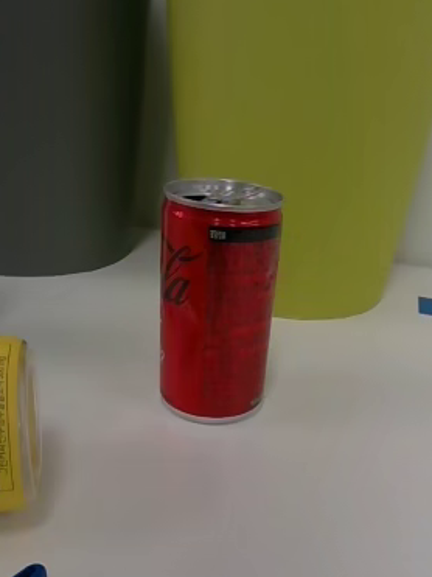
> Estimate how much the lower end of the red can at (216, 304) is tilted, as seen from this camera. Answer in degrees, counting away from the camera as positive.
24
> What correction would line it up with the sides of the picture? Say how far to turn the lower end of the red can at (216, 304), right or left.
Turn it right by 2°
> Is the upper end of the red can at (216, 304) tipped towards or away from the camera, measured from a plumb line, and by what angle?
Towards by 1°
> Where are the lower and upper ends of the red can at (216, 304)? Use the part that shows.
(212, 422) and (221, 180)
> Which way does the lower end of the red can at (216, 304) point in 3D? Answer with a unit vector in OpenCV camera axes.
(-0.04, 0.93, 0.37)
